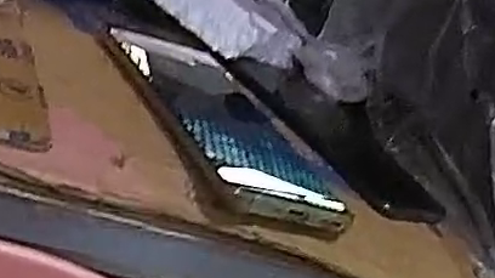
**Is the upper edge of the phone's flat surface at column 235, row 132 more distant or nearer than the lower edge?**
More distant

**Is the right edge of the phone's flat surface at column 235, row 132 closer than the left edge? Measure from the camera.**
No

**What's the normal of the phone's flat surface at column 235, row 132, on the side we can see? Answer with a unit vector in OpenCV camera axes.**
(0.44, -0.84, -0.33)

